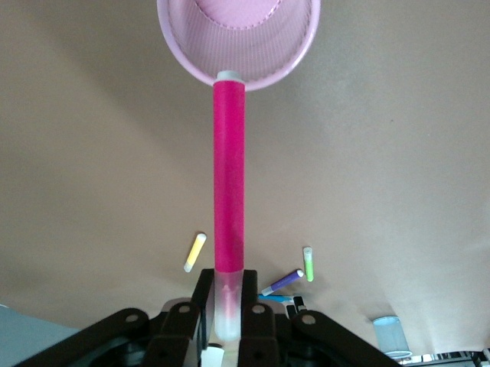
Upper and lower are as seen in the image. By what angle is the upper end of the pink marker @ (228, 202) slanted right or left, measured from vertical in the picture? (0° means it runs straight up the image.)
right by 1 degree
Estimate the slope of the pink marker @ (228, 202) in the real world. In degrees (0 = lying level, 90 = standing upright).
39 degrees
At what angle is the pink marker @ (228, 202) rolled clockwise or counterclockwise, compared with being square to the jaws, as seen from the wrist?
clockwise by 2 degrees
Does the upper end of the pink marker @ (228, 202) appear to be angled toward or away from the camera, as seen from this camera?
toward
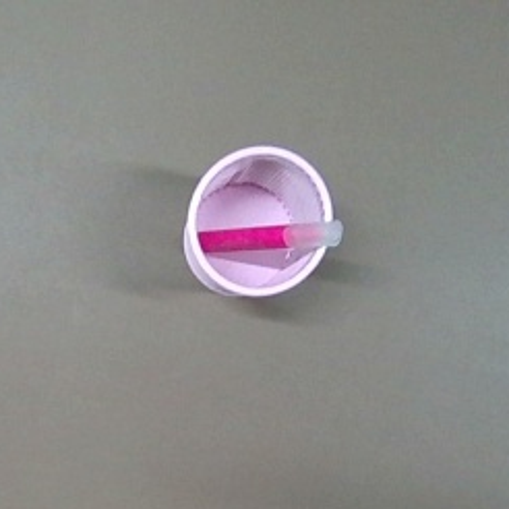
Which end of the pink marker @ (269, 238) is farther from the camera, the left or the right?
left
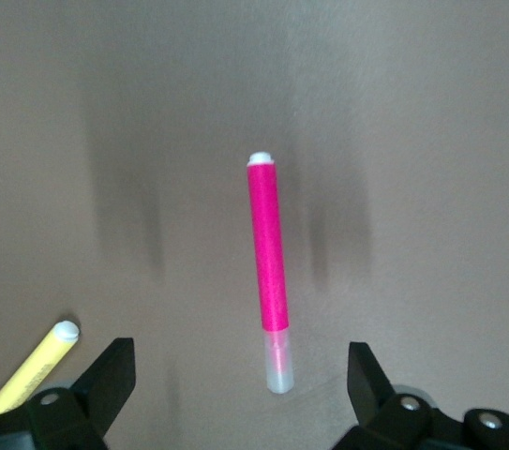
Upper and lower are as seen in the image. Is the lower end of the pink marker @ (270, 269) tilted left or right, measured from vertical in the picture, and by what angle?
right by 6 degrees
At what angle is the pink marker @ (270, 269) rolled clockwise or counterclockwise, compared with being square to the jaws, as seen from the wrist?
counterclockwise by 5 degrees
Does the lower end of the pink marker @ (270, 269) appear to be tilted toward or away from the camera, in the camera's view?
away
